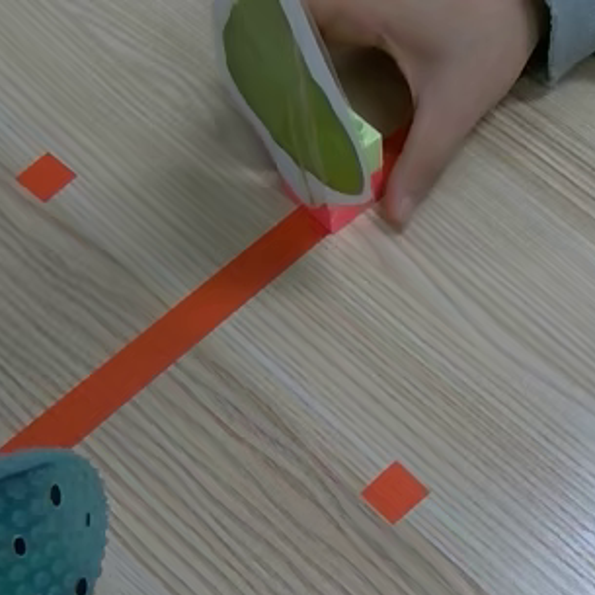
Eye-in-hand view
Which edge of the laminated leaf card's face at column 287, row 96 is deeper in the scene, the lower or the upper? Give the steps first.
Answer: Normal (right, down, forward): x=-0.59, y=0.65, z=-0.47
Result: lower
